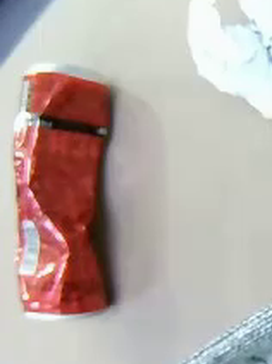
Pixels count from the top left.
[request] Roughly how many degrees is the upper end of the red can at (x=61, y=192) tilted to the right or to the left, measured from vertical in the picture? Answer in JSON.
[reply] {"direction": "none", "degrees": 0}
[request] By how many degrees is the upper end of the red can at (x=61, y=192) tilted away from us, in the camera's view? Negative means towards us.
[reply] 4
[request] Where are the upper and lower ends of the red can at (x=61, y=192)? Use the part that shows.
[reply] (x=66, y=70) and (x=68, y=315)
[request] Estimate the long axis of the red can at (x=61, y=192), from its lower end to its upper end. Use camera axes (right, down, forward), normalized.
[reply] [0.00, -1.00, 0.08]
